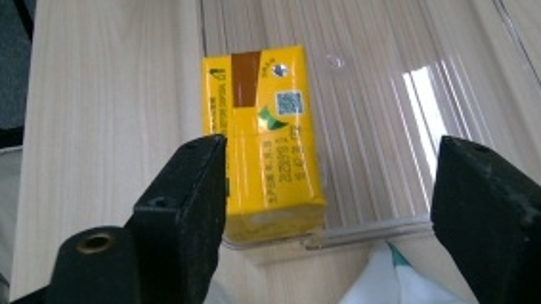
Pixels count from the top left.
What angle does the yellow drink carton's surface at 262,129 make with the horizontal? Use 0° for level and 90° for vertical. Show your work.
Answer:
Normal (right, down, forward): [-0.10, -0.35, -0.93]
Up: [-0.08, -0.37, -0.93]
Result: 2°
